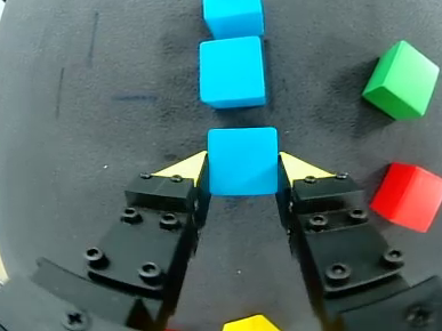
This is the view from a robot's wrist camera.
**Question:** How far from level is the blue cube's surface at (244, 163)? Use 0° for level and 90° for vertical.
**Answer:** 4 degrees

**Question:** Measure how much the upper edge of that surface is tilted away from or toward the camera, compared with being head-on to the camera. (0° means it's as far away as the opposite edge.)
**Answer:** 3 degrees toward

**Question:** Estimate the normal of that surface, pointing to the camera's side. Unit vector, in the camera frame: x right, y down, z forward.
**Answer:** [-0.16, 0.06, -0.98]

